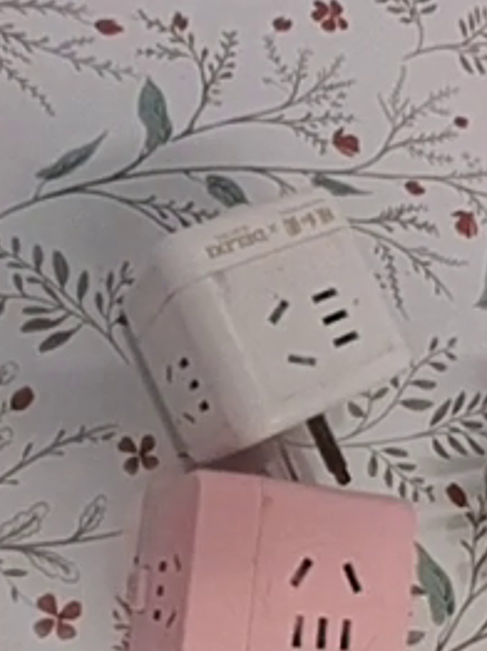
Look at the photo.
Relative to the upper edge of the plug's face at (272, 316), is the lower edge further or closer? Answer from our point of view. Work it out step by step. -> Normal (right, down, forward): [0.34, -0.28, -0.90]
Result: Closer
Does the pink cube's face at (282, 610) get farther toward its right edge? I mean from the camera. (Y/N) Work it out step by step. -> Normal (right, down, forward): [0.34, -0.29, -0.90]
Result: Y
